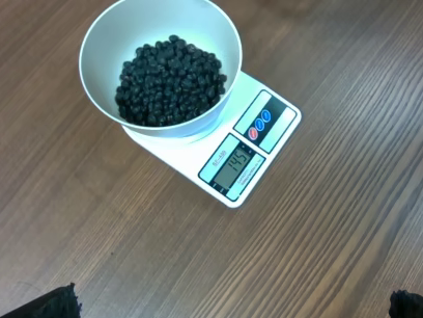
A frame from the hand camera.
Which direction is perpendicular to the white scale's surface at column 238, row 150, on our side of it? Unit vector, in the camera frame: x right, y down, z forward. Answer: [0.00, -0.27, -0.96]
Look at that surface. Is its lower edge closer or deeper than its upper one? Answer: Closer
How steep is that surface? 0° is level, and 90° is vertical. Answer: 6 deg
